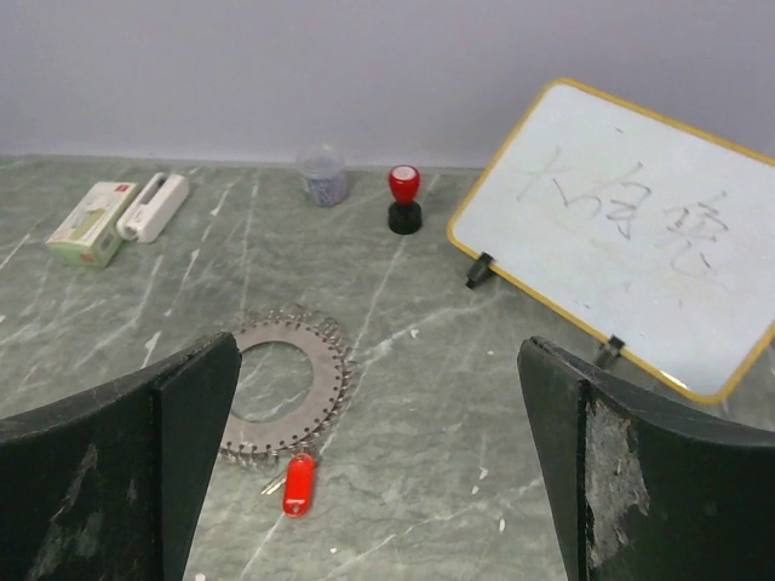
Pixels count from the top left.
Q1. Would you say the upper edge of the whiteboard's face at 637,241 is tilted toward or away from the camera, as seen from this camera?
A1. away

